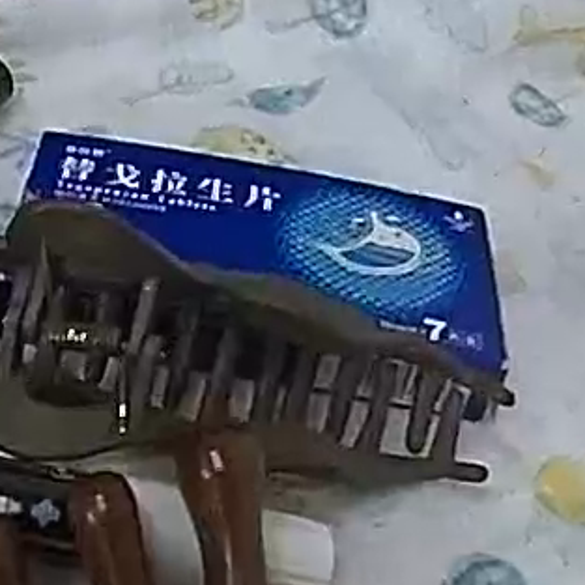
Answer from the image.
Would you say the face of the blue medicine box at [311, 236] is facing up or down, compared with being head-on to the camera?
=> Up
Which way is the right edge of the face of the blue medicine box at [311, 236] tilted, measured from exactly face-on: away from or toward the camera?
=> Away
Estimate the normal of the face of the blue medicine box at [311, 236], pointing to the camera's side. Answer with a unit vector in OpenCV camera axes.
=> [0.20, -0.74, -0.65]
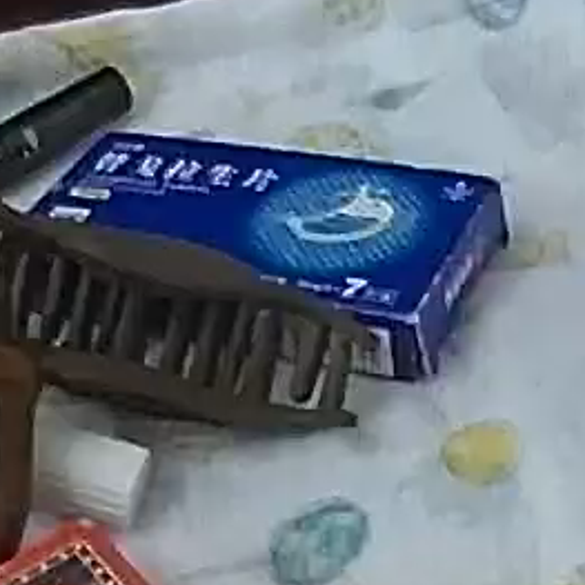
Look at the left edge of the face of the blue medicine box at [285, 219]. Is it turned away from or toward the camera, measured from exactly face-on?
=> Away
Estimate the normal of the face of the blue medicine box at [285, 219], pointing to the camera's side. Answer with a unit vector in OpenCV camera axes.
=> [-0.14, -0.79, -0.60]
